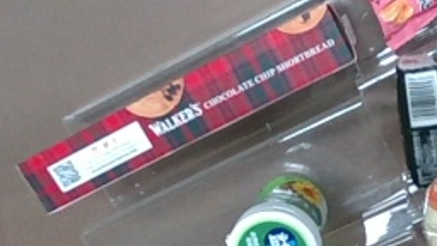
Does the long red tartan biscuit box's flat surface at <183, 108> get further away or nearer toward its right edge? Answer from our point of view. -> Nearer
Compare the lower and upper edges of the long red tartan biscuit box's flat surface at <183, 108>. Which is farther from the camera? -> Lower
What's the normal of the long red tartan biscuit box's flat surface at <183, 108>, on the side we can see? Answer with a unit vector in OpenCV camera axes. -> [-0.21, 0.24, -0.95]
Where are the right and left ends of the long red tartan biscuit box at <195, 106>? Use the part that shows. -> <345, 27> and <32, 191>
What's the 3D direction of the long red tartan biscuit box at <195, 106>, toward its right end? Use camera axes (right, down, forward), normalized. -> [0.84, -0.44, -0.30]
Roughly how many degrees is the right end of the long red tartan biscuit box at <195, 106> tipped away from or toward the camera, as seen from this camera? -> Toward by 20 degrees
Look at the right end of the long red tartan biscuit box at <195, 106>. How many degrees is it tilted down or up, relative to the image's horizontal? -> Up by 28 degrees
